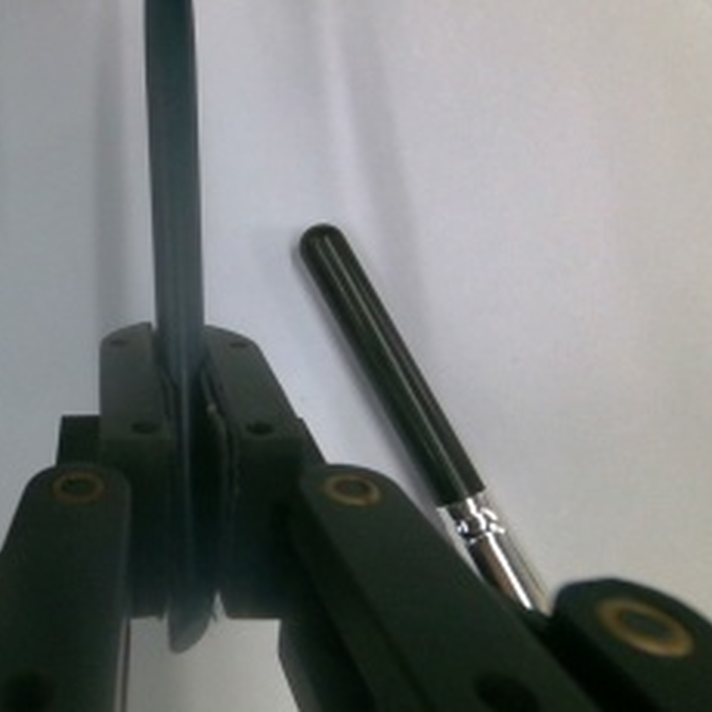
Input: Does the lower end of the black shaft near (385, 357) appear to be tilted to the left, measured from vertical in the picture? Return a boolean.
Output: false
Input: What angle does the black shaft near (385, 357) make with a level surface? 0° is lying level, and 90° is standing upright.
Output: 1°
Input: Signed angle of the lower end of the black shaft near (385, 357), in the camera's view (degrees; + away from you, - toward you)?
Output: -2
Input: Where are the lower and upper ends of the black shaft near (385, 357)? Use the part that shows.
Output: (464, 498) and (311, 228)
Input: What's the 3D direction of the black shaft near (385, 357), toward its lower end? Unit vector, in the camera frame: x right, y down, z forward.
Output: [0.46, 0.89, -0.05]
